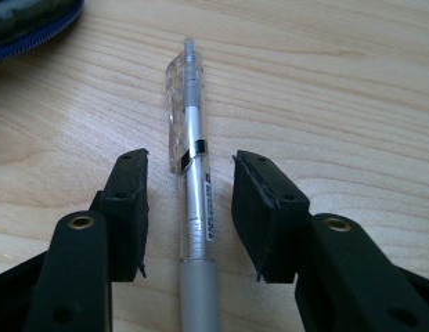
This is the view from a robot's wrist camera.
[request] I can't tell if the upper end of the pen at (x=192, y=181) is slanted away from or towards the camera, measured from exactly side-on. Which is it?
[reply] away
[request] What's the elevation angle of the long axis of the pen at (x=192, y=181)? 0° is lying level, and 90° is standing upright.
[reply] 0°
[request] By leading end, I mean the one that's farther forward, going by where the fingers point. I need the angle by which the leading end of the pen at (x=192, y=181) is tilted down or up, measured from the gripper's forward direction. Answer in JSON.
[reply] {"direction": "up", "degrees": 48}
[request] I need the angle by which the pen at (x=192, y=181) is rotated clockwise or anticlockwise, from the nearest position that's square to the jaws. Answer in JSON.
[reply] {"direction": "anticlockwise", "degrees": 3}
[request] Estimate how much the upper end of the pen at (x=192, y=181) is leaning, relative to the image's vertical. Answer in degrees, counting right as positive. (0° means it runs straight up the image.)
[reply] -4
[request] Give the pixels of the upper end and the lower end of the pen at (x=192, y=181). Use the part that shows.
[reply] (x=181, y=38) and (x=203, y=331)
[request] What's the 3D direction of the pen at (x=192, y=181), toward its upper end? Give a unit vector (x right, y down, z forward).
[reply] [-0.10, -0.92, 0.39]
